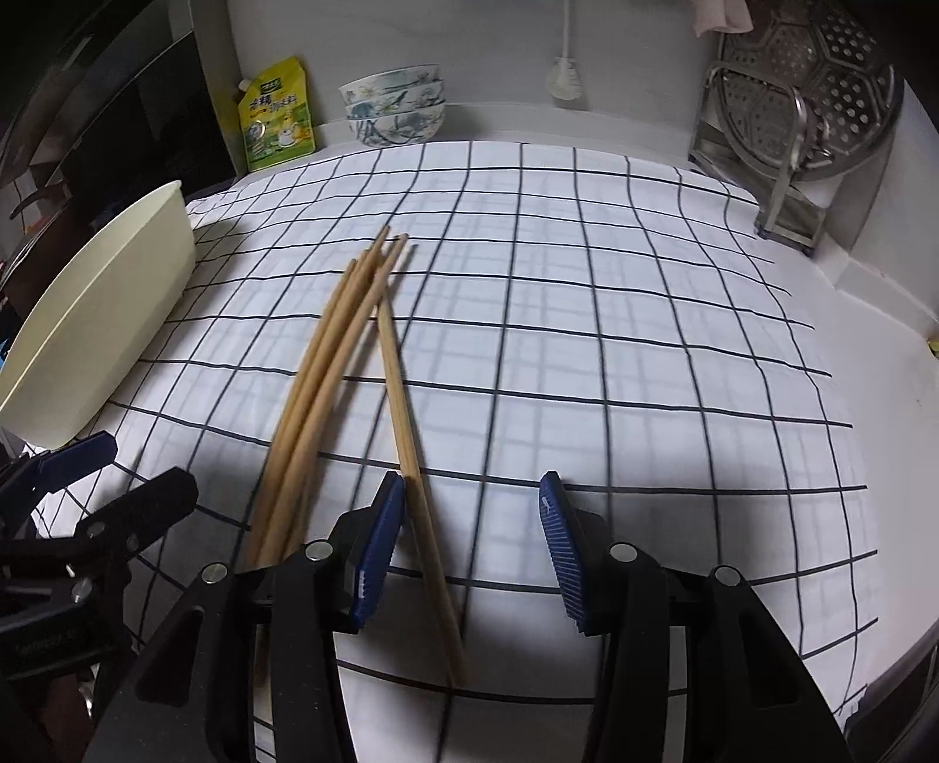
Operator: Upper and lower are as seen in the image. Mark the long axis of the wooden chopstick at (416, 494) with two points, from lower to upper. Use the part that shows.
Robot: (465, 685) and (382, 296)
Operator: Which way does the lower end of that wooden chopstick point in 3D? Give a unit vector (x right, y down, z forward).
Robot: (0.25, 0.77, -0.59)
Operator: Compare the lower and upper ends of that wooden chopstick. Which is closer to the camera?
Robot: lower
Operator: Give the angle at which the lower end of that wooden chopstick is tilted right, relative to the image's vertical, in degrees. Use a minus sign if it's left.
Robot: 12
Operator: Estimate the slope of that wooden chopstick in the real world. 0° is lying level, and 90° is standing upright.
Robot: 0 deg
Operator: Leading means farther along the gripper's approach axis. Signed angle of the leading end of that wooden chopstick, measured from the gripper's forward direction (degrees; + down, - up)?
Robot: -41
